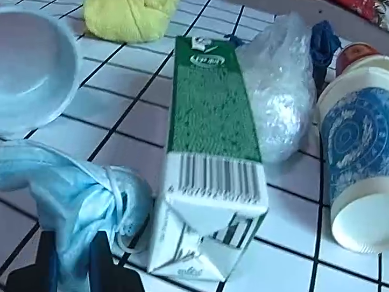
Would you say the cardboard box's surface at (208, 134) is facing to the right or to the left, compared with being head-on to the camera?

To the right

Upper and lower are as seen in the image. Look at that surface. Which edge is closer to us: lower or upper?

The lower edge

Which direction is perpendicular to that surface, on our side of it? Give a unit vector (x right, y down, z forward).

[0.14, -0.75, -0.65]

